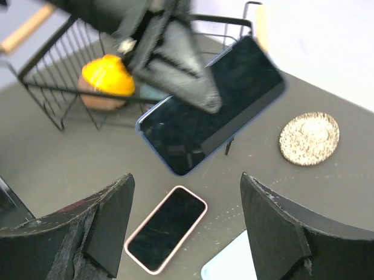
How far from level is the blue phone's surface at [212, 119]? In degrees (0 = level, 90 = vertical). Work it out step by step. Normal (right, down, forward): [0.08, 0.04, -1.00]
Up: [0.00, -0.61, -0.79]
Result: 40 degrees
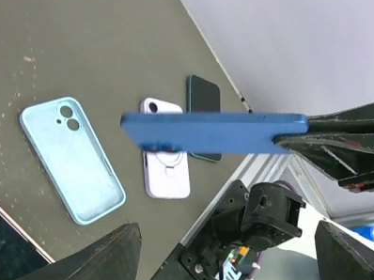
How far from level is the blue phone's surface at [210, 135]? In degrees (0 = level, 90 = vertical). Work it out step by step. Normal (right, down, forward): [-0.09, 0.85, -0.53]
Up: [0.64, -0.29, -0.71]
Result: 86 degrees
